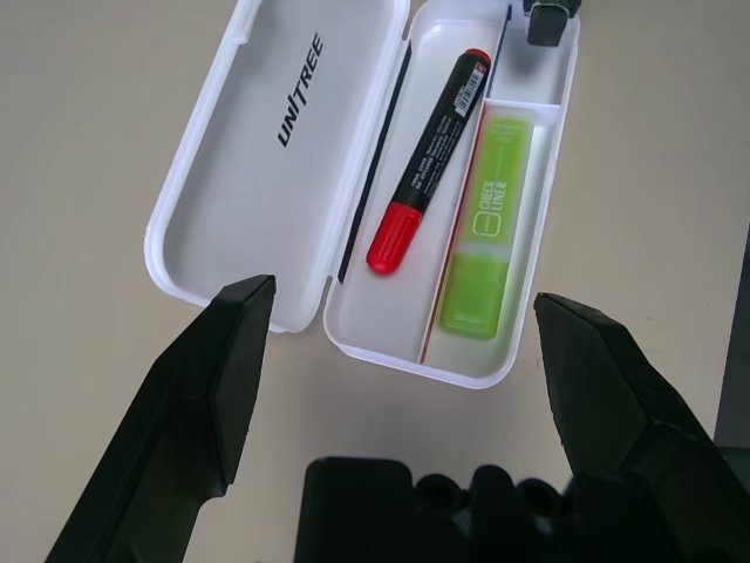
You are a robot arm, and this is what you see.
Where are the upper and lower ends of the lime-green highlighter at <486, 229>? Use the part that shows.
<513, 116> and <461, 335>

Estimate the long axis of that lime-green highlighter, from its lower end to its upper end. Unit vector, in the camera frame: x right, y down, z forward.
(0.26, -0.95, 0.19)

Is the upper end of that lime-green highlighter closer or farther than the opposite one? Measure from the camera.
farther

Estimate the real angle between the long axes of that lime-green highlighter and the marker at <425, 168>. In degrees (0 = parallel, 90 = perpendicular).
9 degrees

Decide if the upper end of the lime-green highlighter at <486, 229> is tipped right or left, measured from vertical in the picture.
right

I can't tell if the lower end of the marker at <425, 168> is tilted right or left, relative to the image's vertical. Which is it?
left

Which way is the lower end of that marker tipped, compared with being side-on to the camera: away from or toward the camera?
toward

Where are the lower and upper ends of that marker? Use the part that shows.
<377, 273> and <480, 50>

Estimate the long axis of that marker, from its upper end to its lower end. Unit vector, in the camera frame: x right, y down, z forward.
(-0.41, 0.90, -0.16)

